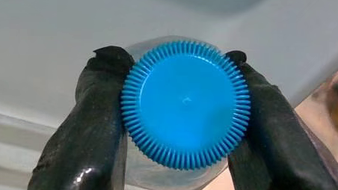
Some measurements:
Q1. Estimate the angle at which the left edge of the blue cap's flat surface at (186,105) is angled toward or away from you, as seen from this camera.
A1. toward by 7°

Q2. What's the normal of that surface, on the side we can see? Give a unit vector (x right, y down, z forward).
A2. (0.07, -0.01, -1.00)

